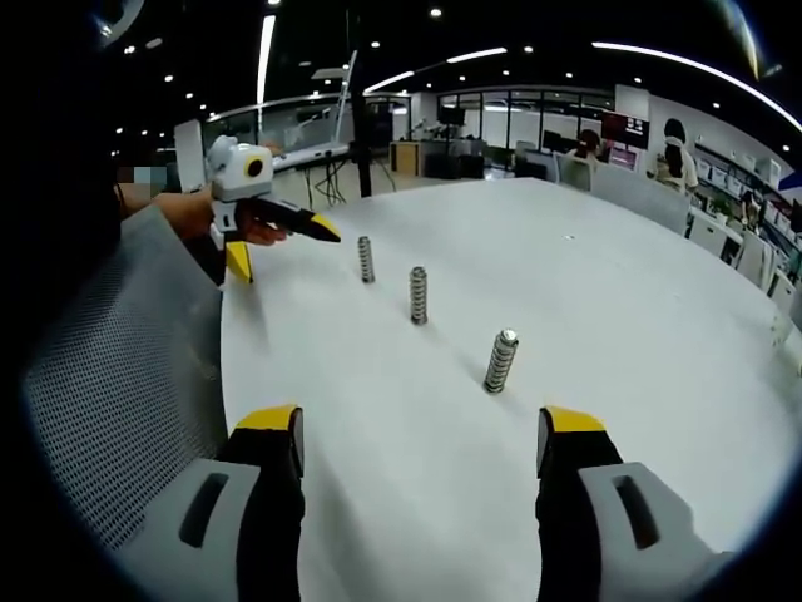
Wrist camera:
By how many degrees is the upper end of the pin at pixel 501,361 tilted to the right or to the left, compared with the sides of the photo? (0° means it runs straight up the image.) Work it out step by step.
Ends: upper 510,329; lower 491,392
Result: 16 degrees right
